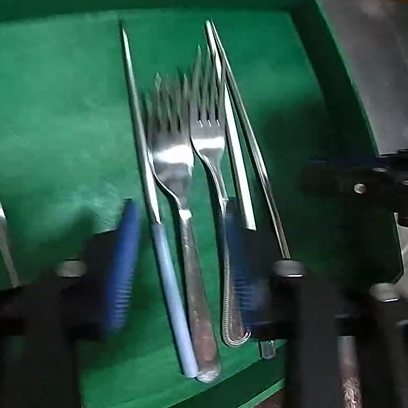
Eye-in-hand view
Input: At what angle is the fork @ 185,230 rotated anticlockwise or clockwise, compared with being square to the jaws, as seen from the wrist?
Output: Anticlockwise by 11°
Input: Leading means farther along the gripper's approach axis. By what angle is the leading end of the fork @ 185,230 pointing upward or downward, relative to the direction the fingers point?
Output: Upward by 61°
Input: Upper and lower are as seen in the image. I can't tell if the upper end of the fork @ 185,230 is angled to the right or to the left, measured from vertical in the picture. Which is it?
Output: To the left
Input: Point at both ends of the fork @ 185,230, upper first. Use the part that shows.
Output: 160,75 and 212,382
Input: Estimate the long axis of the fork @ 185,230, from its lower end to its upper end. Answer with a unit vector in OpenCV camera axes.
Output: [-0.17, -0.99, -0.01]
